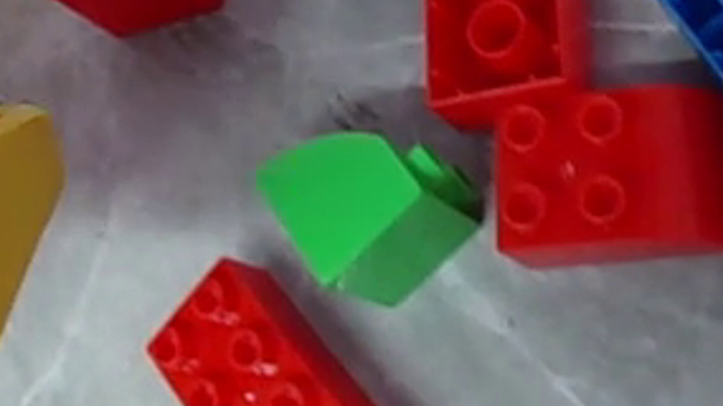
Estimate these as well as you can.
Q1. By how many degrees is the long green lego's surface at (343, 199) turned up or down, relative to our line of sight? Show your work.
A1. Normal (right, down, forward): [-0.47, -0.22, -0.85]
Result: Up by 15°.

